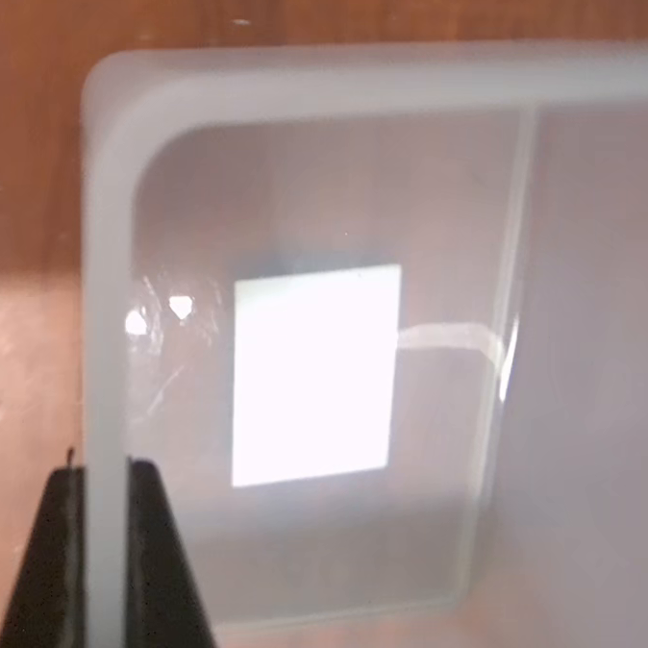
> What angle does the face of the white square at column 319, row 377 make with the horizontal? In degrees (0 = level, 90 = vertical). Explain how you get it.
Normal (right, down, forward): (0.39, 0.44, -0.81)
Up: (0.39, 0.44, -0.81)
Result: 0 degrees
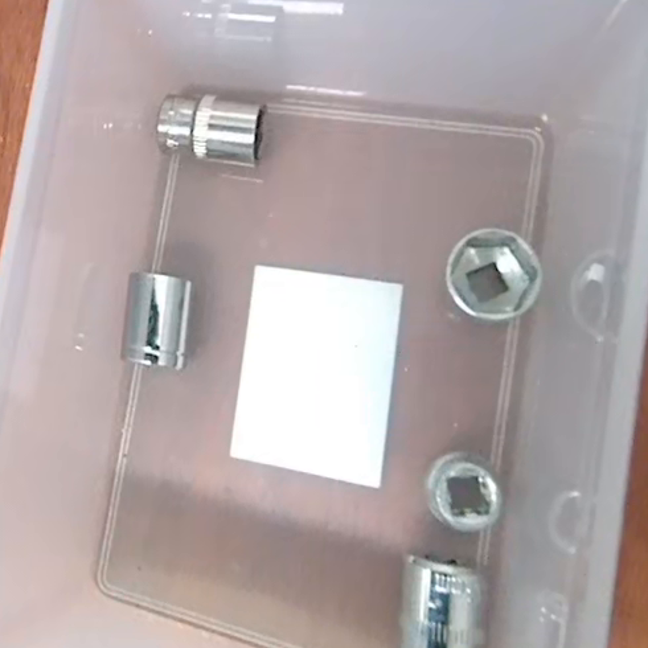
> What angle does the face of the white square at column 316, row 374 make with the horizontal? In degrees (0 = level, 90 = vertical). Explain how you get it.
Normal (right, down, forward): (-0.08, -0.09, -0.99)
Up: (-0.10, -0.10, -0.99)
Result: 1 degree
